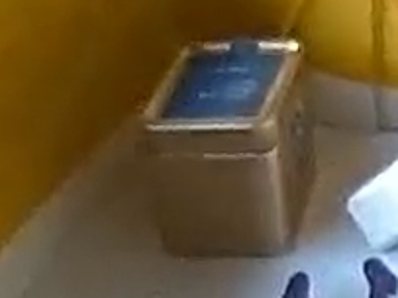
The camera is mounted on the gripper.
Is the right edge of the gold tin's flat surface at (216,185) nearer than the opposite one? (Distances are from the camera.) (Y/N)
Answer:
Y
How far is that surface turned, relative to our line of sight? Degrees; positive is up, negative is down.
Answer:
-37
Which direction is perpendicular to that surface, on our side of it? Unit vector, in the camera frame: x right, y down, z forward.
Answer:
(-0.28, 0.56, -0.78)
